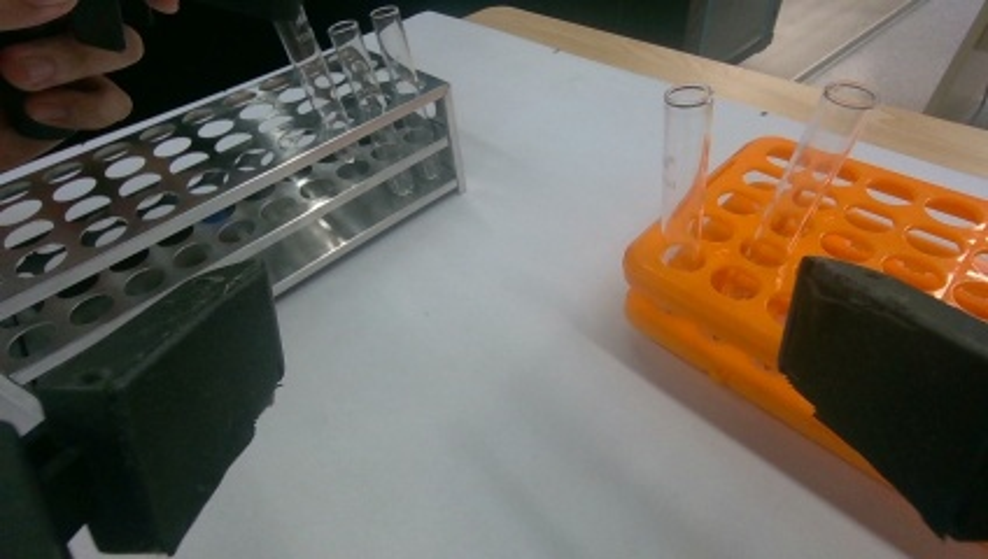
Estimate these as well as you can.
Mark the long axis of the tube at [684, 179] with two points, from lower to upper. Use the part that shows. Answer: [681, 268] and [687, 84]
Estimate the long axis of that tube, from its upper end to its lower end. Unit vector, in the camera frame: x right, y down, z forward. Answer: [0.23, 0.67, 0.70]
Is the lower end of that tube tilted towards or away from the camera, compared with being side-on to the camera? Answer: Away.
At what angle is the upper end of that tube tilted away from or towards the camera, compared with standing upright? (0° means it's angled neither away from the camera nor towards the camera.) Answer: Towards by 3 deg.
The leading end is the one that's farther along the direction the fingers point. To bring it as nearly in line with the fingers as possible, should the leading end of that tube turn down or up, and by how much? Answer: Turn it up by 62 deg.
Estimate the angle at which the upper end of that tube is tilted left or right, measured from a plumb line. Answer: Left by 8 deg.
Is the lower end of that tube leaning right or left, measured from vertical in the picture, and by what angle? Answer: Left by 2 deg.
